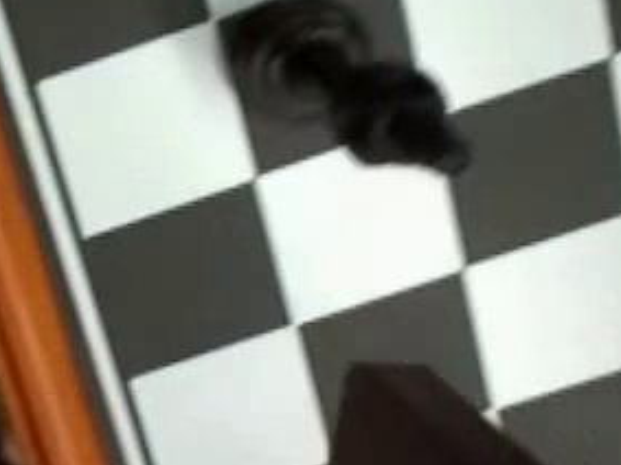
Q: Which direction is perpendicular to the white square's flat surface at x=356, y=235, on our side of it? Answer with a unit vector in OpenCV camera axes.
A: (0.39, 0.39, -0.83)
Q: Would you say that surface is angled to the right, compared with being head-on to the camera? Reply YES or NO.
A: YES
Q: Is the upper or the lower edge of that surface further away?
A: lower
